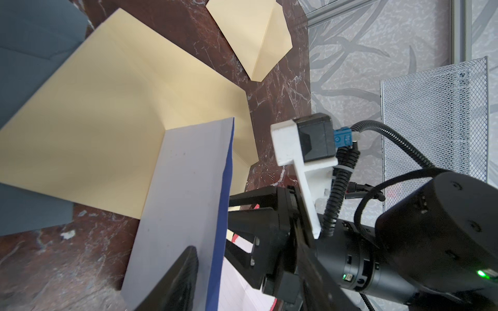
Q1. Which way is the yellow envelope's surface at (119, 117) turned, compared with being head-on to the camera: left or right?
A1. right

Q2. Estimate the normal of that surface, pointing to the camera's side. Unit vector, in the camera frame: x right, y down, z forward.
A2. [0.83, -0.01, -0.55]

